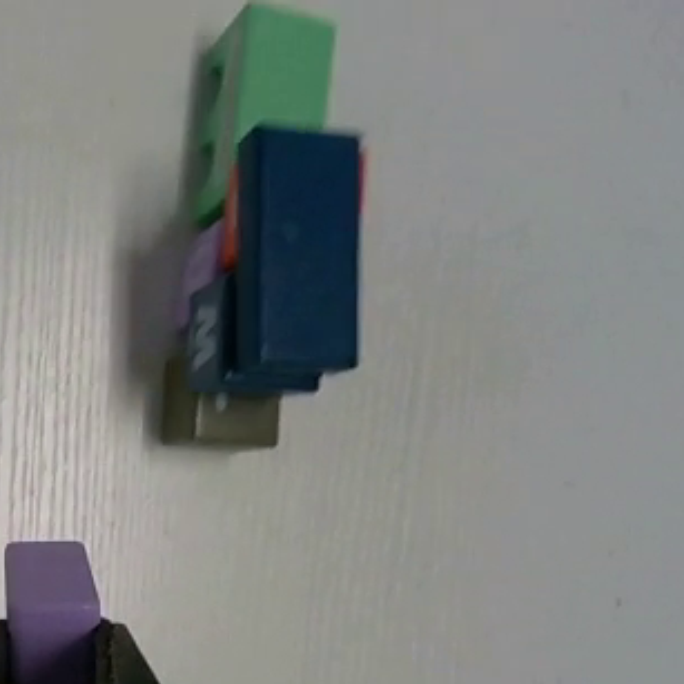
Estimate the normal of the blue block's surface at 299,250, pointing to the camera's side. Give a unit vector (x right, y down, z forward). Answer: (0.46, -0.15, -0.87)
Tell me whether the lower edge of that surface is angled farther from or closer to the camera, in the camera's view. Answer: closer to the camera
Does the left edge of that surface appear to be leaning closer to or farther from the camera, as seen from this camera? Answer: closer to the camera
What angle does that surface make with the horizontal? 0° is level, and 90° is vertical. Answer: 2°
